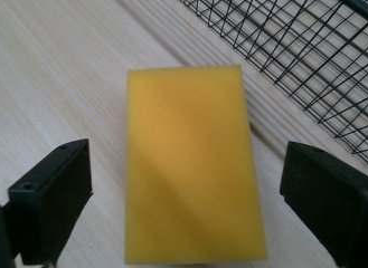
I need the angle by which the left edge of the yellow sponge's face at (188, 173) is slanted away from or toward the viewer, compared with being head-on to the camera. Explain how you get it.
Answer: Normal (right, down, forward): (0.02, -0.27, -0.96)
Result: 3 deg toward
